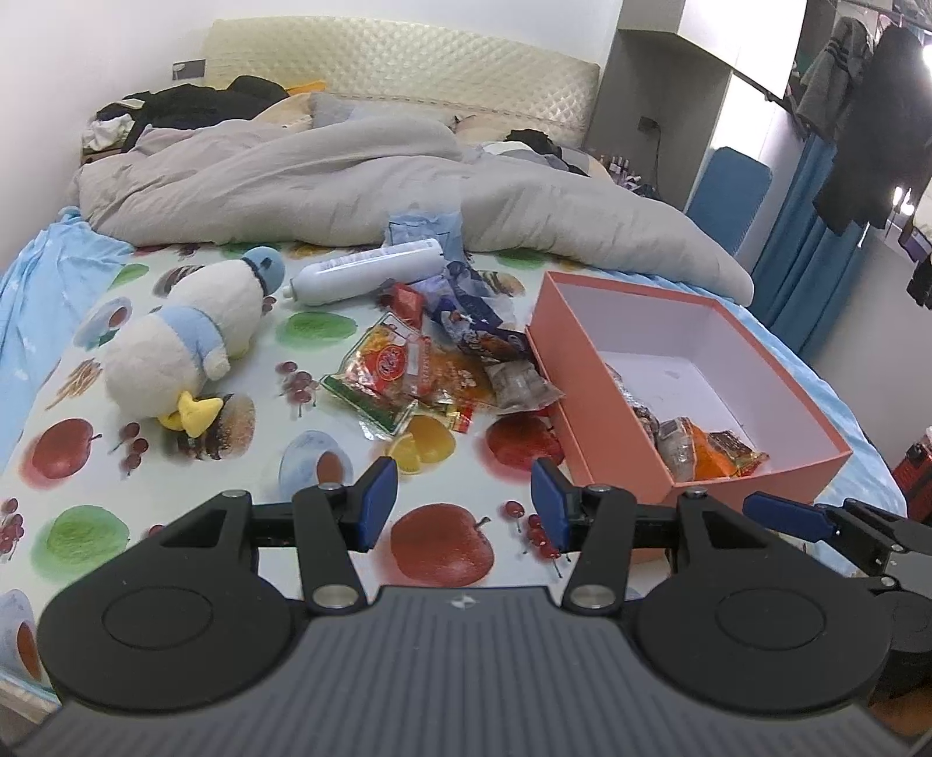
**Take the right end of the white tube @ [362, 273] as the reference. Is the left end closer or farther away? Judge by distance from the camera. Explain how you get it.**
Ends: left [282, 295]; right [443, 254]
Axis, right to left (right, down, forward): [-0.89, 0.30, -0.35]
Result: Closer.

